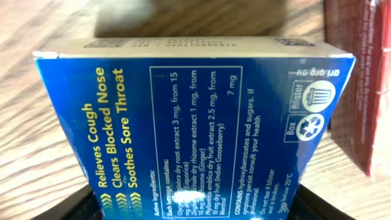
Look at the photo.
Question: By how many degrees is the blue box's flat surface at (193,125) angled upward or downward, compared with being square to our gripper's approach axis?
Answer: 0 deg

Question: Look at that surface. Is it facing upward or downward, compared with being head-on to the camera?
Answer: downward

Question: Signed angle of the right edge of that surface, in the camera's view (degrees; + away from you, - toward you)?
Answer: 0

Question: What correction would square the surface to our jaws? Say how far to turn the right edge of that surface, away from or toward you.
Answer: turn it toward me by 1 deg

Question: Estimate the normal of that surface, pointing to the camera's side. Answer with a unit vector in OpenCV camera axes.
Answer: x=0.01, y=0.42, z=-0.91

